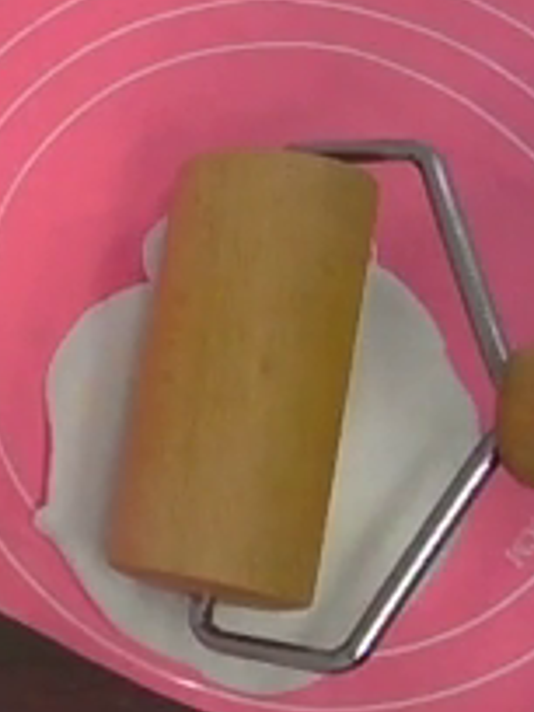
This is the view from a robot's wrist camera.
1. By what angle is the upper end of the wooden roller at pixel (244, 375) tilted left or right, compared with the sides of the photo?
8° right.
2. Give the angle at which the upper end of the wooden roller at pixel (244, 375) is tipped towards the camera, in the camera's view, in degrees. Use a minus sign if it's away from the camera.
-7
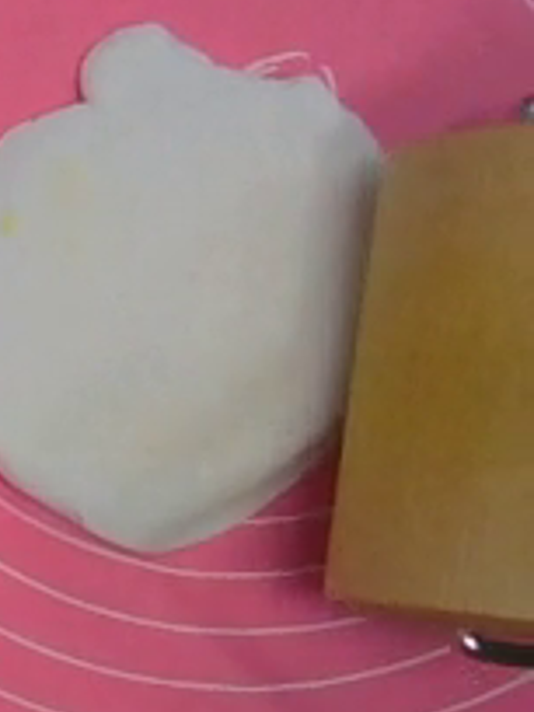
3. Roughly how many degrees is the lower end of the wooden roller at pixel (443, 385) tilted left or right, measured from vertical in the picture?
3° left.
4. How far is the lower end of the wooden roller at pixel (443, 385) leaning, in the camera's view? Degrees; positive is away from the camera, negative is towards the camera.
-5
